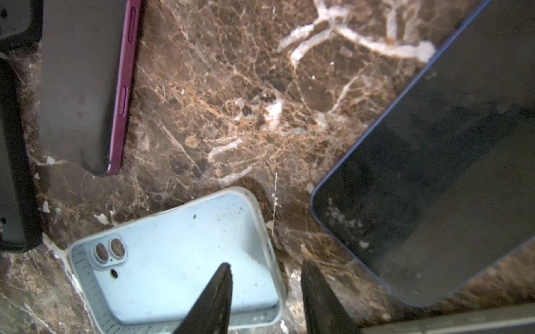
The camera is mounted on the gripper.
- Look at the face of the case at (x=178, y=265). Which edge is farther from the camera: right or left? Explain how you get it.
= Normal (right, down, forward): x=-0.25, y=0.14, z=-0.96
Result: left
